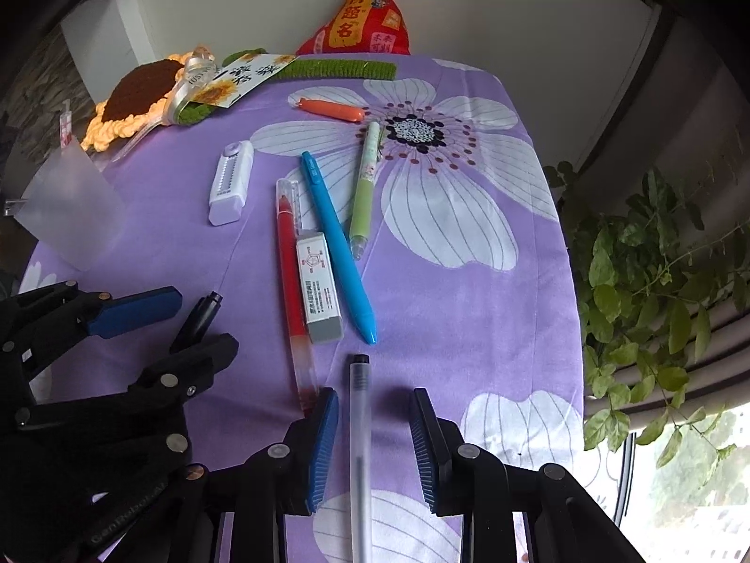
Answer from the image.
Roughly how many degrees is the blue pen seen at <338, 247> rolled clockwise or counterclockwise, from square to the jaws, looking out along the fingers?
23 degrees counterclockwise

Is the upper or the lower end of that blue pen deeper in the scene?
the upper end

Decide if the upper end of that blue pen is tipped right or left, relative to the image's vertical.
left

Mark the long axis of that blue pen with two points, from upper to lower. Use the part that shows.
<305, 151> and <372, 344>

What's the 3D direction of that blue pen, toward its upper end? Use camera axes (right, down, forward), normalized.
[-0.33, -0.84, 0.43]

